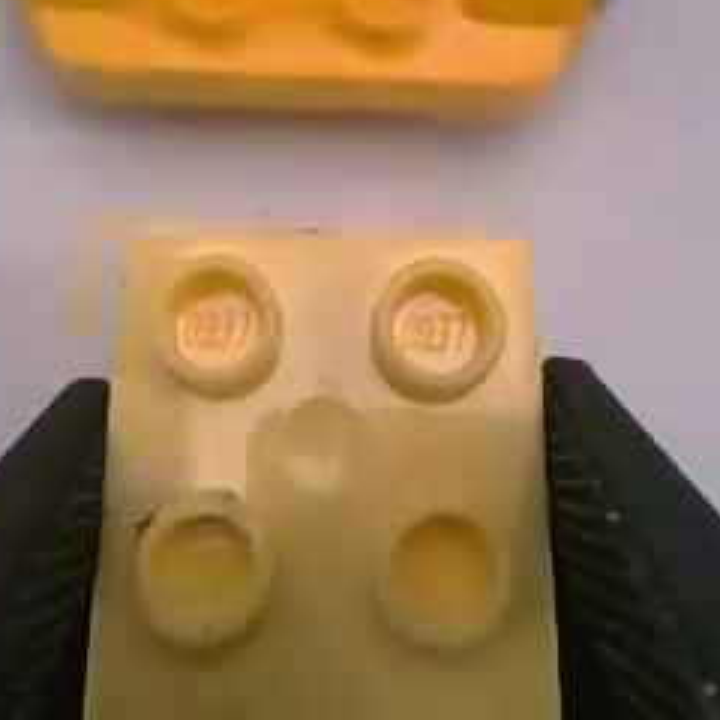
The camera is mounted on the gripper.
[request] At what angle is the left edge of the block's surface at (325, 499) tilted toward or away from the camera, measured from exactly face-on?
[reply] Toward the camera by 1°.
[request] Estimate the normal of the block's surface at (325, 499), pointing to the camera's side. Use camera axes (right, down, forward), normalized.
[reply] x=0.04, y=-0.10, z=-0.99
